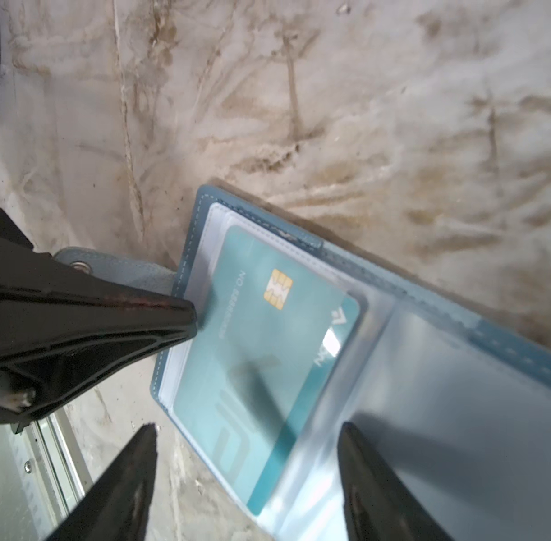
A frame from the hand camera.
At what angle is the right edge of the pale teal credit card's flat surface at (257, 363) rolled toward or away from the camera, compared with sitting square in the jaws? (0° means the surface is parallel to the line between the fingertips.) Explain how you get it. Normal (right, down, forward): (-0.54, 0.06, -0.84)
Line between the fingertips: (1.00, 0.01, 0.08)
Result: 37° toward.
